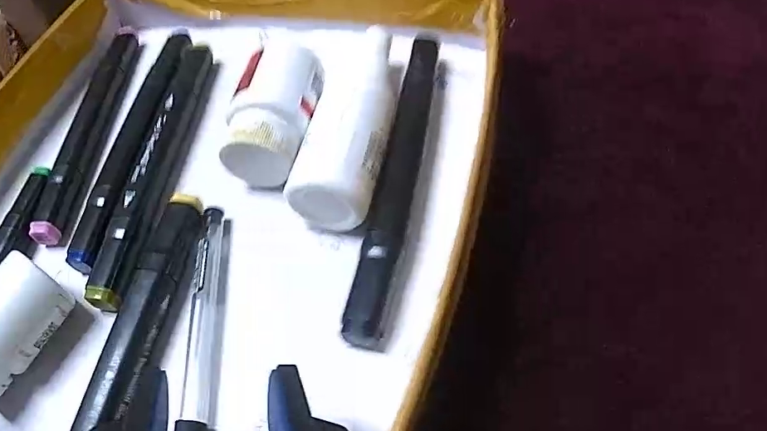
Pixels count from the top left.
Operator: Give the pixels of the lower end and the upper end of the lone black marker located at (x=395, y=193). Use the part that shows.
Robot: (x=353, y=347) and (x=427, y=37)
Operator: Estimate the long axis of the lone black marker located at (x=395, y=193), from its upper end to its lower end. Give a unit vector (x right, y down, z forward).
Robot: (-0.22, 0.83, -0.52)
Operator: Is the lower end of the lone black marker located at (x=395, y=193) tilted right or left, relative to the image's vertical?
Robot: left
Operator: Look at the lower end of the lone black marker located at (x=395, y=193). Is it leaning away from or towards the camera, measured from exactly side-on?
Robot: towards the camera
